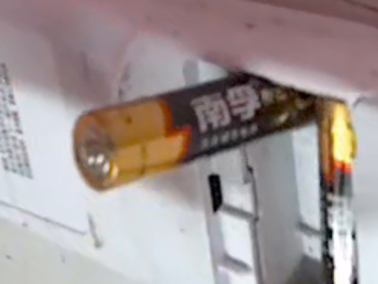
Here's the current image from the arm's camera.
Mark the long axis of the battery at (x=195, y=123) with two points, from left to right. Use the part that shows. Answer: (x=73, y=154) and (x=315, y=92)
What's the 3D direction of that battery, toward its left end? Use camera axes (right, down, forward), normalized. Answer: (-0.81, 0.20, -0.55)
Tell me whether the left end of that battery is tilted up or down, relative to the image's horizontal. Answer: down
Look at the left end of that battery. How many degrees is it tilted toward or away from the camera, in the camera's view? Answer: 34° toward
